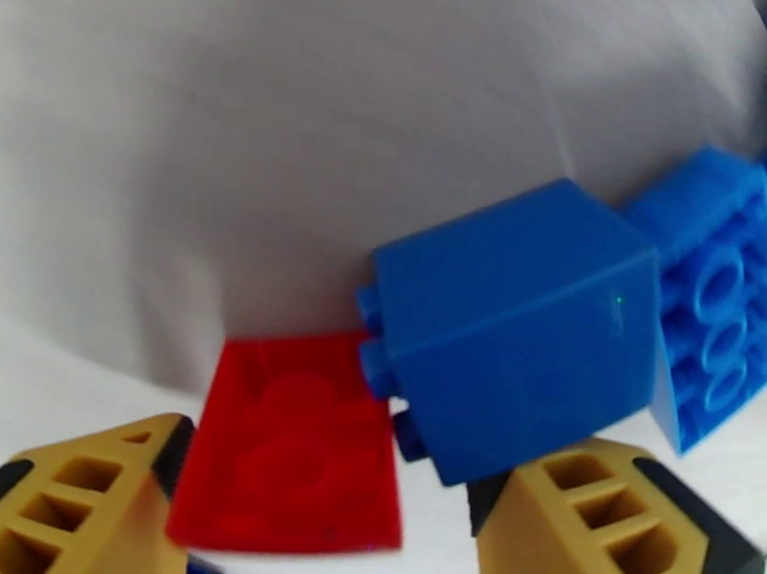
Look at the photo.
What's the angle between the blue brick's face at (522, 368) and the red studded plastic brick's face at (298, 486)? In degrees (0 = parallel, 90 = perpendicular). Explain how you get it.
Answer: Normal (right, down, forward): (0.07, 0.43, -0.90)
Other normal: (-0.07, -0.81, -0.58)
Result: 81°
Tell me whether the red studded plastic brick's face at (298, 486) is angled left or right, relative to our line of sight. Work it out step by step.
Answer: Normal (right, down, forward): (-0.07, -0.81, -0.58)
Result: left
